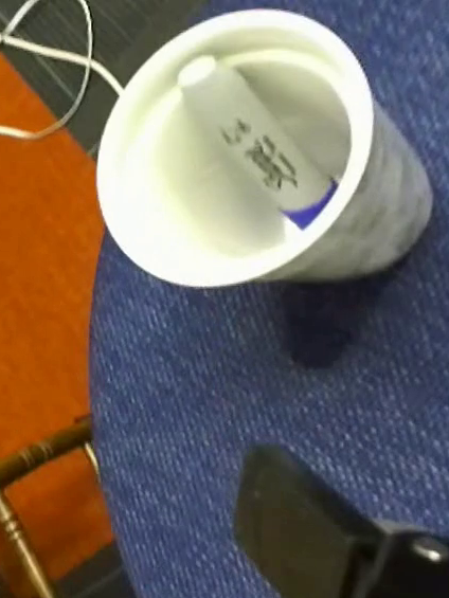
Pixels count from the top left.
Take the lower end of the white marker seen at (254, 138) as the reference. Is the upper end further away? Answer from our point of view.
no
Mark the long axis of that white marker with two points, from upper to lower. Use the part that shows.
(187, 64) and (323, 214)
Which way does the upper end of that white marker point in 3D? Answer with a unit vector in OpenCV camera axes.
x=-0.61, y=-0.68, z=-0.40
